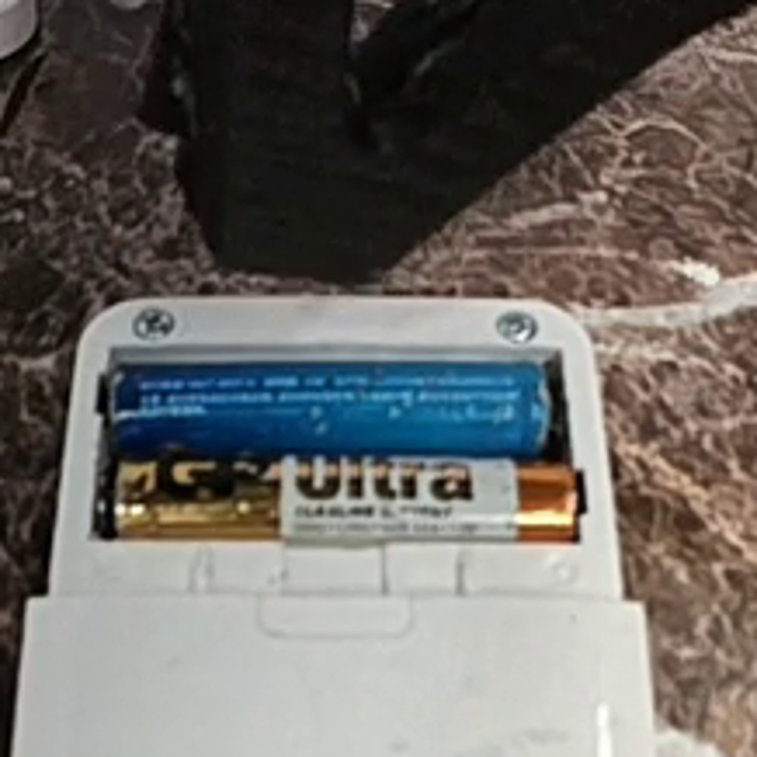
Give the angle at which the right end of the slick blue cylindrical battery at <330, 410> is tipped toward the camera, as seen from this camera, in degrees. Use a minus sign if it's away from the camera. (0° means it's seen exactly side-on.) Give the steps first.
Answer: Ends: right <550, 418>; left <109, 407>
Axis, left to right (right, down, forward): x=1.00, y=0.03, z=0.04
Result: 0
